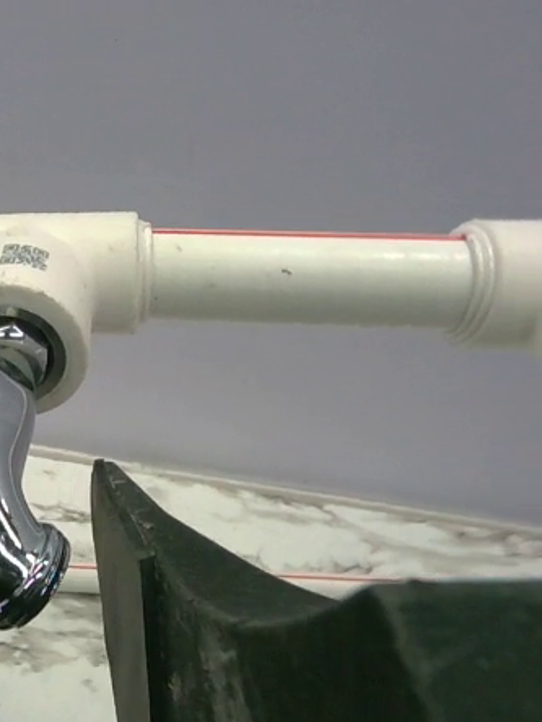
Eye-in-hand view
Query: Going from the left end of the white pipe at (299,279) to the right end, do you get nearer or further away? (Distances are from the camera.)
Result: Further away
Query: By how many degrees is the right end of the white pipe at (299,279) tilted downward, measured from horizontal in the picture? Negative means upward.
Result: 1
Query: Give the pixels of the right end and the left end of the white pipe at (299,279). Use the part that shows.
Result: (474,281) and (152,277)
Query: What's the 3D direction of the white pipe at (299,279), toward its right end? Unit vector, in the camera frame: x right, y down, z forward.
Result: (0.97, 0.03, 0.25)
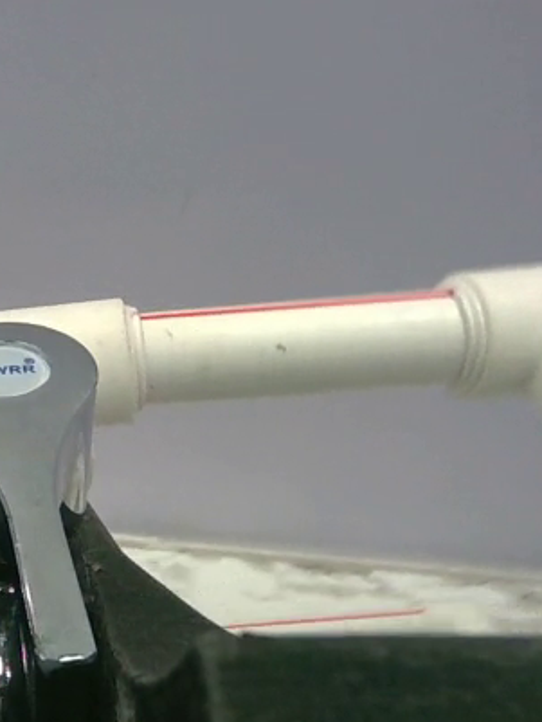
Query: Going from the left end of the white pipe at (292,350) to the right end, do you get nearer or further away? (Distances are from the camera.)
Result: Further away
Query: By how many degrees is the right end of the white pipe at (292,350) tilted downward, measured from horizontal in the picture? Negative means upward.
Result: -4
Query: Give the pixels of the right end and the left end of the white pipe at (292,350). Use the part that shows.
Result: (463,338) and (144,360)
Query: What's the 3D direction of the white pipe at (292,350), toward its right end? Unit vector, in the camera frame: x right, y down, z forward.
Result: (0.95, -0.06, 0.29)
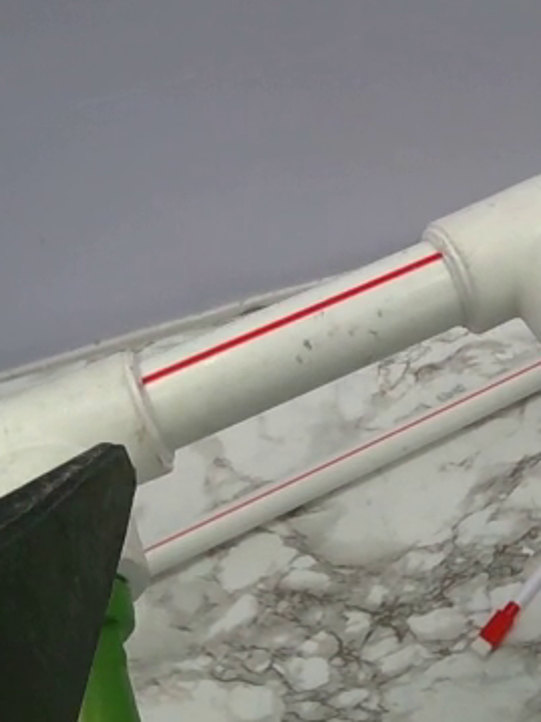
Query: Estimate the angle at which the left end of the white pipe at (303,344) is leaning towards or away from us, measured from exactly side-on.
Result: Towards us by 6 deg
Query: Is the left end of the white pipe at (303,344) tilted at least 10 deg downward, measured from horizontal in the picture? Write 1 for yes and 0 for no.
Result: 1
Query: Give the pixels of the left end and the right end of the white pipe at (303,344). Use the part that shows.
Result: (154,416) and (449,274)
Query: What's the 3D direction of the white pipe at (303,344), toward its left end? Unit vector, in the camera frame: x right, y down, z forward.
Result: (-0.90, 0.44, -0.05)
